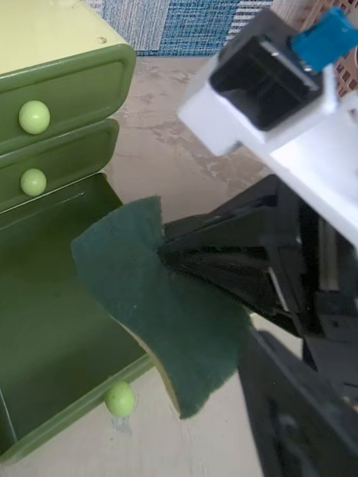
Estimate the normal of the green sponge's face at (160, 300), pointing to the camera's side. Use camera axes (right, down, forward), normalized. [0.29, -0.29, -0.91]
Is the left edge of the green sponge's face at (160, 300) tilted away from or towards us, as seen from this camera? towards
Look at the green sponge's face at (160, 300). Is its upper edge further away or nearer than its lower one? further away
